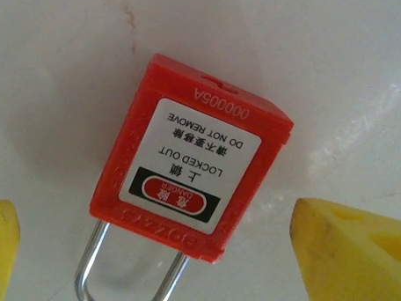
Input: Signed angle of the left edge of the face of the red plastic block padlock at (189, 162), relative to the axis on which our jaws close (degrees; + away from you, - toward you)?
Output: 2
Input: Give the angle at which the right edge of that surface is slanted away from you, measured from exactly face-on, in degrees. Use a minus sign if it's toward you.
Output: 4
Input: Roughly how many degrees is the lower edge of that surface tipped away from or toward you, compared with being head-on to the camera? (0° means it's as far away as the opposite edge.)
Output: 25° away
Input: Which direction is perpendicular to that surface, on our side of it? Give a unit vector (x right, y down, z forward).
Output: x=0.09, y=0.40, z=-0.91
